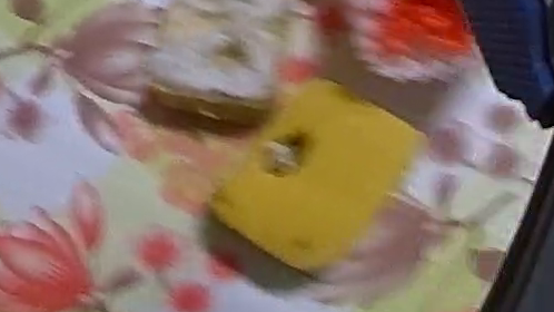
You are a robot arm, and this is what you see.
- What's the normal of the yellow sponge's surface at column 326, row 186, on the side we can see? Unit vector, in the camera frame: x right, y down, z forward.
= [0.02, -0.14, -0.99]
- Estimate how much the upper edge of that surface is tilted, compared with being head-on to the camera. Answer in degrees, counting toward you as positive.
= -6
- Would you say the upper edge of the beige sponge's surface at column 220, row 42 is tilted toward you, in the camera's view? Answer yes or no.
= No.
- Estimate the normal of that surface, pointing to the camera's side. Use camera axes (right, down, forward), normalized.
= [-0.04, -0.17, -0.99]
